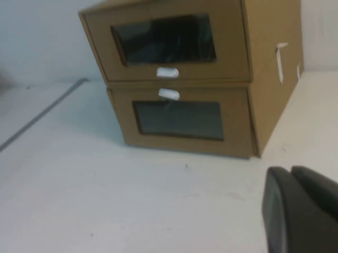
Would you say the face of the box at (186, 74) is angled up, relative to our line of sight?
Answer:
no
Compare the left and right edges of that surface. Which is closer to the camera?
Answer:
the right edge
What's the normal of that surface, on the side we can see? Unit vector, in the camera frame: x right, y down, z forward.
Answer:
x=-0.45, y=0.57, z=-0.68
